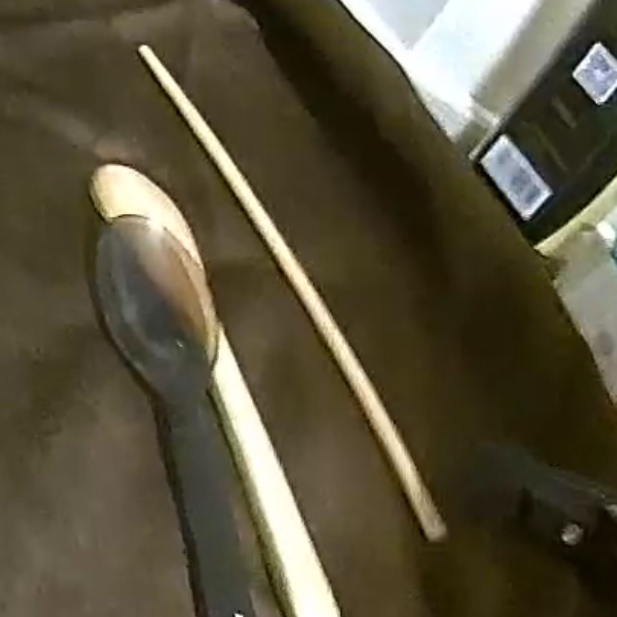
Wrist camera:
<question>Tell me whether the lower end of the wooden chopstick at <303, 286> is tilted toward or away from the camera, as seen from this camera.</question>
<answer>toward</answer>
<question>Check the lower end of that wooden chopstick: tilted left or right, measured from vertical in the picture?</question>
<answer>right</answer>
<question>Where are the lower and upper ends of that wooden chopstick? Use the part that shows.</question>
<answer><437, 542> and <138, 47></answer>
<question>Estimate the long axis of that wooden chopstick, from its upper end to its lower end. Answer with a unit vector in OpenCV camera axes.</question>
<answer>x=0.50, y=0.78, z=-0.37</answer>
